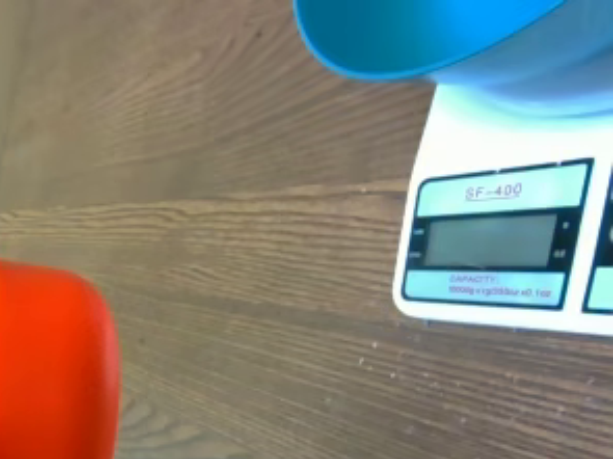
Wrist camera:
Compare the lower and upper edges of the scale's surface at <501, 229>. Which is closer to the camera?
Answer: Lower
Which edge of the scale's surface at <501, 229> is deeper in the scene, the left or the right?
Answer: Left
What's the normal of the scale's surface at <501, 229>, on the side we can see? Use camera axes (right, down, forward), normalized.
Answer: [-0.72, -0.15, -0.67]
